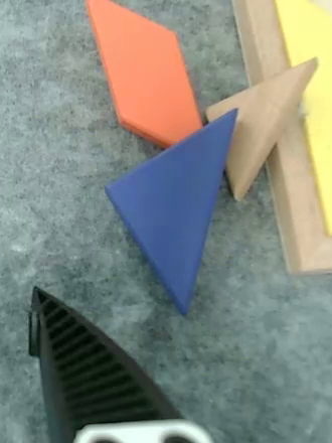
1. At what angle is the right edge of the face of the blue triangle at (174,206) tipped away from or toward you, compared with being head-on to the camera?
8° away from me
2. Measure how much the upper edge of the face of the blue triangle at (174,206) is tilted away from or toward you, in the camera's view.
8° away from me
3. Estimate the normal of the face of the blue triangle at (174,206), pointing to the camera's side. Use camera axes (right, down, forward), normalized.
x=0.12, y=-0.10, z=-0.99
